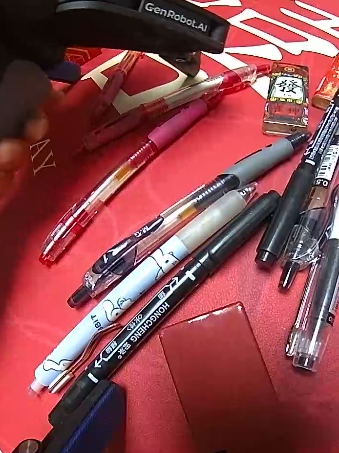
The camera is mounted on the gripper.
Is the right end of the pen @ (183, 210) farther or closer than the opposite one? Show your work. Ends: right (308, 133); left (67, 303)
Axis, left to right (right, down, forward): x=0.80, y=-0.58, z=0.13
Result: Farther
